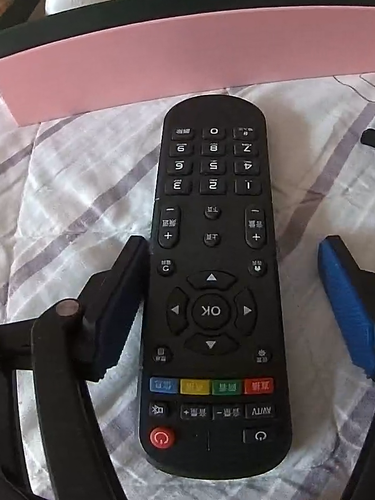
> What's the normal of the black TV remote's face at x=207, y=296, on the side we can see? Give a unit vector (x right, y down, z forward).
(-0.11, -0.41, -0.90)
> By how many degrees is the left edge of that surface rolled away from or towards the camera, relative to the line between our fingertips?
1 degree away
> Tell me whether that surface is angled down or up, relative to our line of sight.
up
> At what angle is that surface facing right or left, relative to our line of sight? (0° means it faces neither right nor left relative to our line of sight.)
4 degrees left
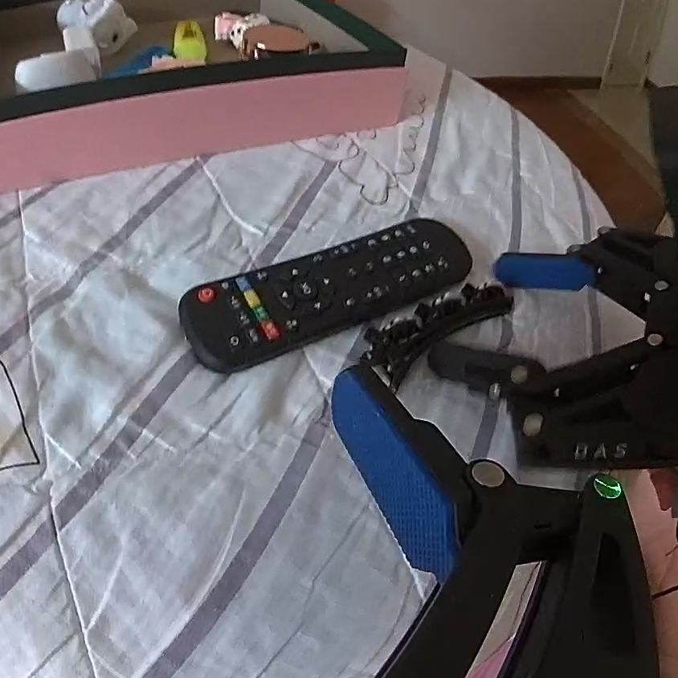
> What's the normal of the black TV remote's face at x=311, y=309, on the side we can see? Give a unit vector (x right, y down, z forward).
(0.23, -0.55, -0.80)
